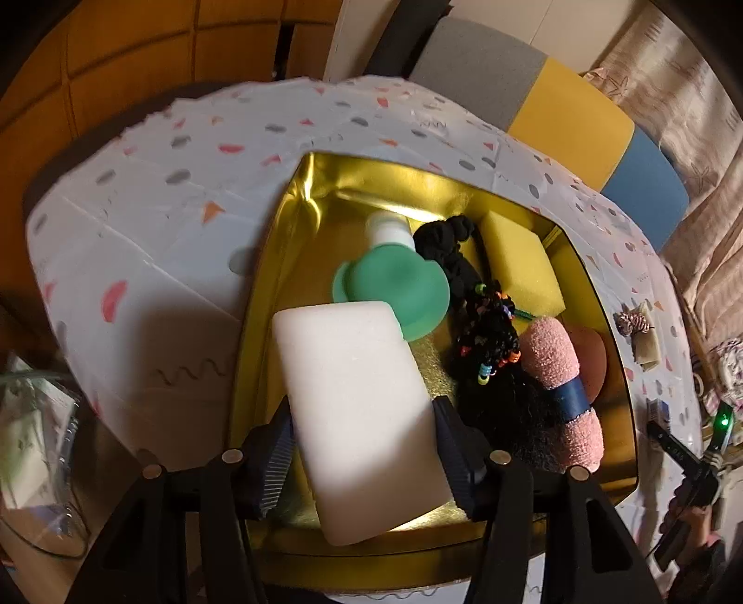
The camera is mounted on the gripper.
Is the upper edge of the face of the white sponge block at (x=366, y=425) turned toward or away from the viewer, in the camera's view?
away from the viewer

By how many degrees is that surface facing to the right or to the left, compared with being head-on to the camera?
12 degrees to the right

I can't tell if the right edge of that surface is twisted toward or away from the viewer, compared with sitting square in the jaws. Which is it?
away from the viewer

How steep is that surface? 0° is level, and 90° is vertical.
1 degree

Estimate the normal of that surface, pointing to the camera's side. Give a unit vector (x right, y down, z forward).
x=0.23, y=-0.53, z=-0.82

